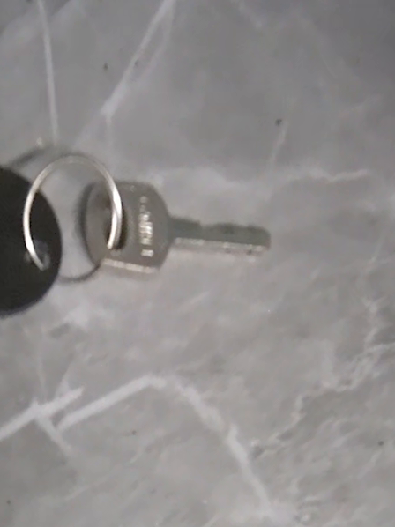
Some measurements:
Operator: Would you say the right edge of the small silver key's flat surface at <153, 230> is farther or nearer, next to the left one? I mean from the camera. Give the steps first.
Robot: Normal (right, down, forward): [0.48, -0.40, -0.78]
Result: Farther.
